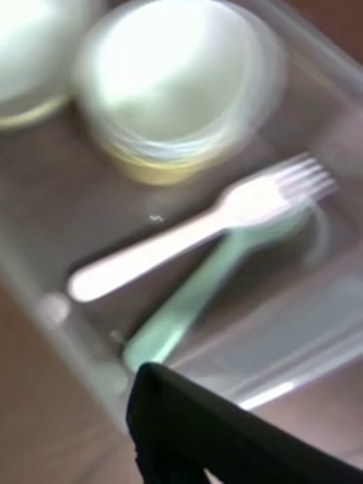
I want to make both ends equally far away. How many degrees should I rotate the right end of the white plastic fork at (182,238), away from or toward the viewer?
Turn it toward the viewer by 8 degrees
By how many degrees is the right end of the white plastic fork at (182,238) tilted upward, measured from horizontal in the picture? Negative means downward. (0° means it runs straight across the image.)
27
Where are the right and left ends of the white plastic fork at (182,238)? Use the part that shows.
(323,168) and (69,295)
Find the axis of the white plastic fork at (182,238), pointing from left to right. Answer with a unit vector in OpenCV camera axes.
x=0.86, y=-0.50, z=0.13
